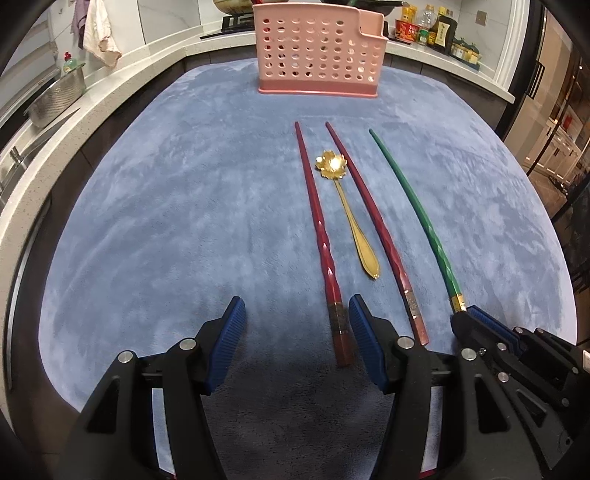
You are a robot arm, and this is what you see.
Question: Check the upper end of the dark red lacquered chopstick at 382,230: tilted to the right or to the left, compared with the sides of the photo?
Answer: left

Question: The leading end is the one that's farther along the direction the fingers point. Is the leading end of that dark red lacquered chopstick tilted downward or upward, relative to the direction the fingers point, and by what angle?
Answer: 44 degrees up

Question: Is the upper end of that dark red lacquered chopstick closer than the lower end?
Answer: no

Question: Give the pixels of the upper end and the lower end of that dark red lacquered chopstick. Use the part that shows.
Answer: 326,122 and 423,345

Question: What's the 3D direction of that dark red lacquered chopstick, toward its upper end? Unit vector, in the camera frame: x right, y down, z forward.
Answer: [-0.19, -0.85, 0.49]

